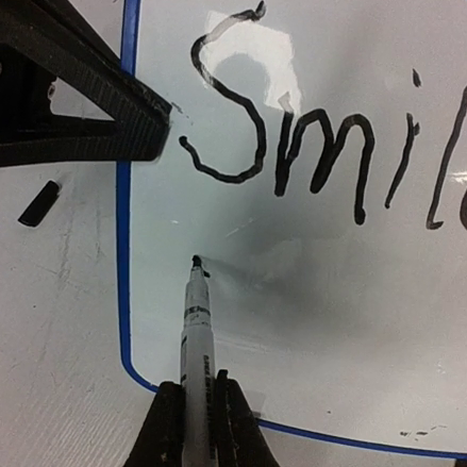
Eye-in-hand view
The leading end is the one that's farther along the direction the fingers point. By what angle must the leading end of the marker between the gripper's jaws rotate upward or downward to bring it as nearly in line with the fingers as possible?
Turn it 3 deg downward.

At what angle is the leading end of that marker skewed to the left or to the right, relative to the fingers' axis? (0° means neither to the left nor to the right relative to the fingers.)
0 deg.

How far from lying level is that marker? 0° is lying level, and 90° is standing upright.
31 deg.

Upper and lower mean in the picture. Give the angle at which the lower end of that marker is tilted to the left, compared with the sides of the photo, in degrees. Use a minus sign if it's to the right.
0

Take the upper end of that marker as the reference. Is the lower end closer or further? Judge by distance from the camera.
Closer.

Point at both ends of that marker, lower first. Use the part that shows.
column 197, row 466 and column 197, row 255

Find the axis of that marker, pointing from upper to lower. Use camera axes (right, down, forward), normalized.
[0.08, 0.54, -0.84]

